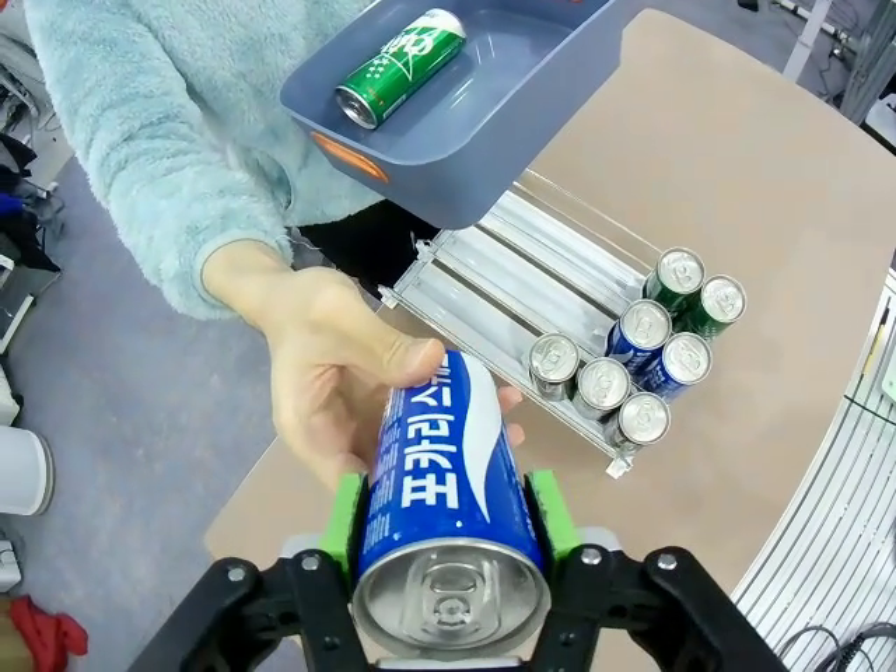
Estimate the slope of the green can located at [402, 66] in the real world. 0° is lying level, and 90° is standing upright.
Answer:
1 deg
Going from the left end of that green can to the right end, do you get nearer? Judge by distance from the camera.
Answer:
No
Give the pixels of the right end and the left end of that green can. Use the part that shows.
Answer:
[458, 20] and [347, 115]
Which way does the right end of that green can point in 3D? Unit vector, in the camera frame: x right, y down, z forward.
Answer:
(0.64, -0.75, 0.13)
